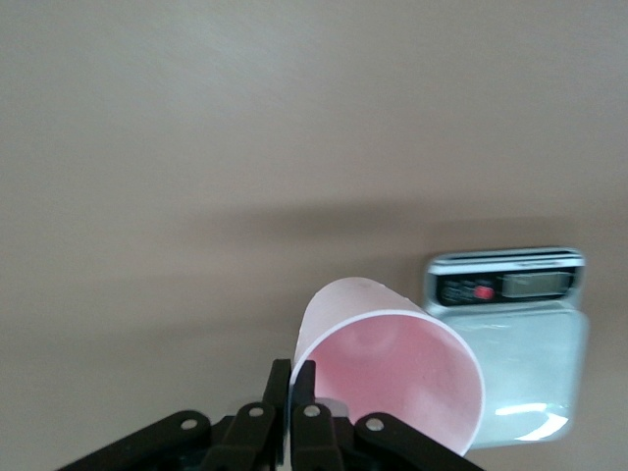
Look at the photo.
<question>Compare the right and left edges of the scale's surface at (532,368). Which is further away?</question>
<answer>the right edge</answer>
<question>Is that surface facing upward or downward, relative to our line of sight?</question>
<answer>downward</answer>
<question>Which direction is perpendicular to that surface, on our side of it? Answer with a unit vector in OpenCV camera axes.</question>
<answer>[0.11, 0.31, -0.94]</answer>
